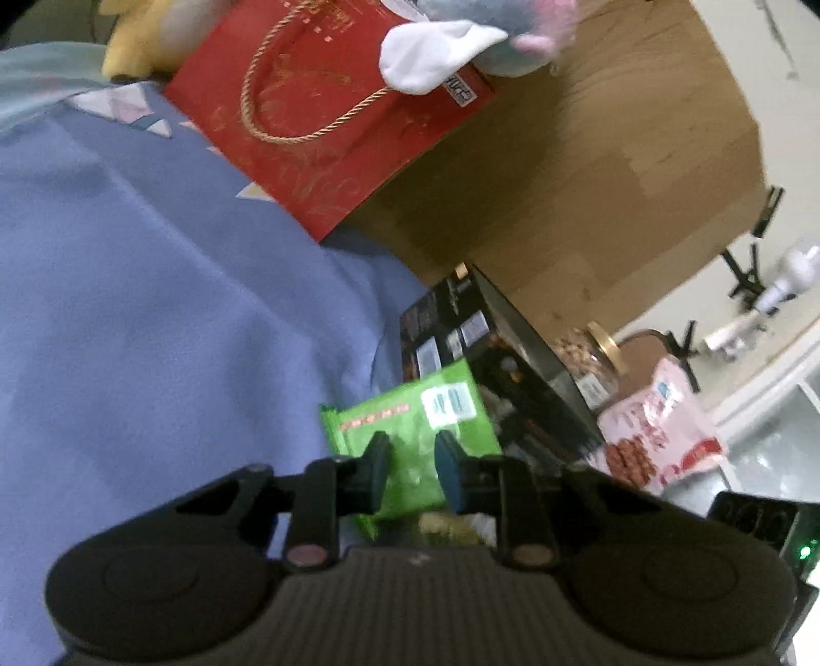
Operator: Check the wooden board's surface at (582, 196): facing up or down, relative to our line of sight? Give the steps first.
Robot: Normal (right, down, forward): (-0.01, 0.60, -0.80)
Result: down
